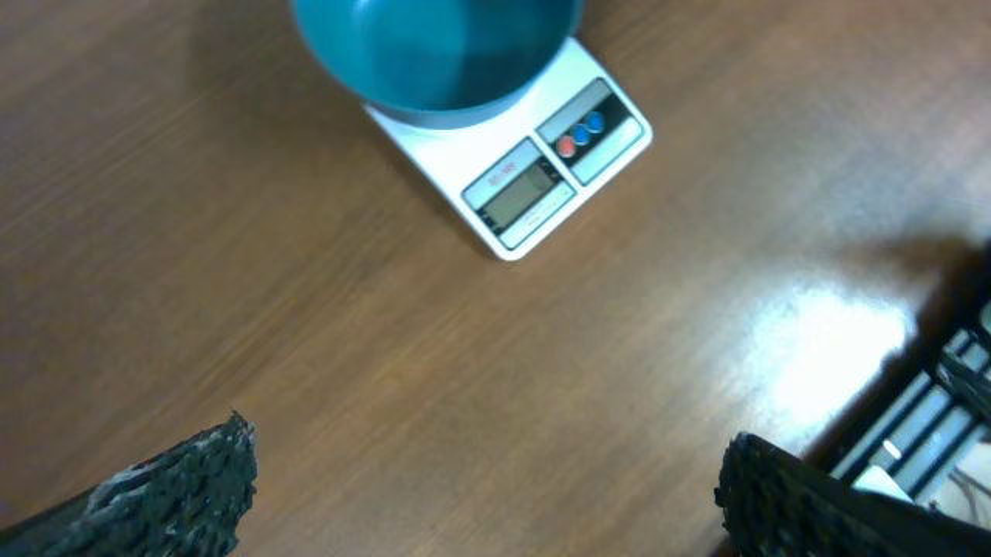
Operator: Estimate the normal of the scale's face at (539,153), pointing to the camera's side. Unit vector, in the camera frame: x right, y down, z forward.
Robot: x=0.13, y=-0.06, z=-0.99
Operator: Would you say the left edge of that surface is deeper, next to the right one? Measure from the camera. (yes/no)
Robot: No
